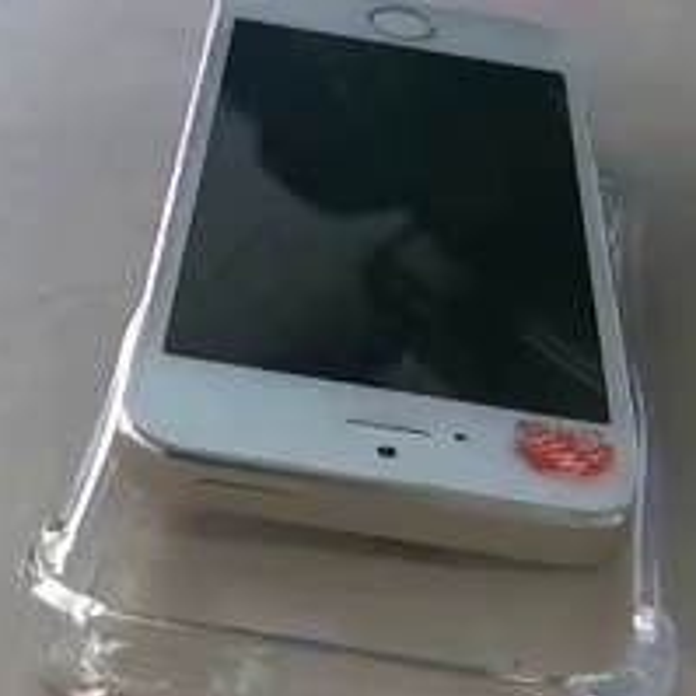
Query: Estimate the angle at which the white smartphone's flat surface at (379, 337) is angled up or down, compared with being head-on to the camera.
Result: 57° up.
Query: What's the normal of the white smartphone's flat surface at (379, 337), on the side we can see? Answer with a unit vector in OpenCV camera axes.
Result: x=0.14, y=-0.82, z=-0.55
